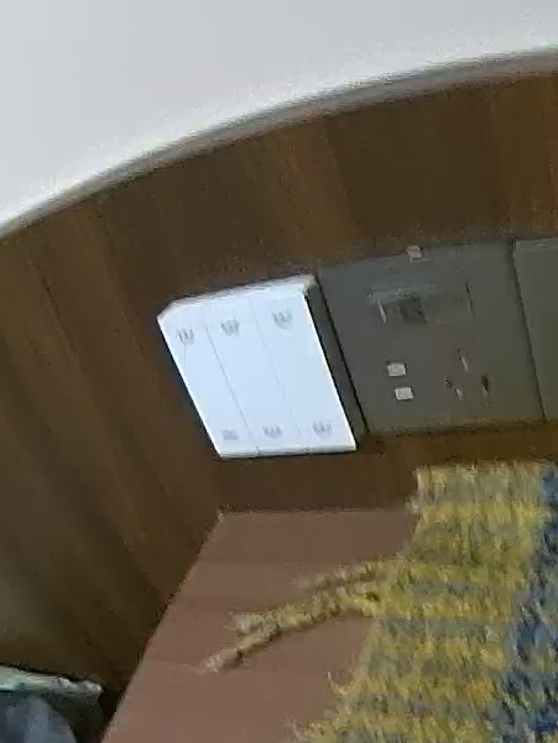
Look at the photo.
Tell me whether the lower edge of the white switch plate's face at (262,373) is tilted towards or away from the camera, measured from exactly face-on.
away
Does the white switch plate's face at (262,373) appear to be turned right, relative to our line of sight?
no
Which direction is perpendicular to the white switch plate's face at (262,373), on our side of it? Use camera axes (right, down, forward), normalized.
x=-0.46, y=0.49, z=-0.74
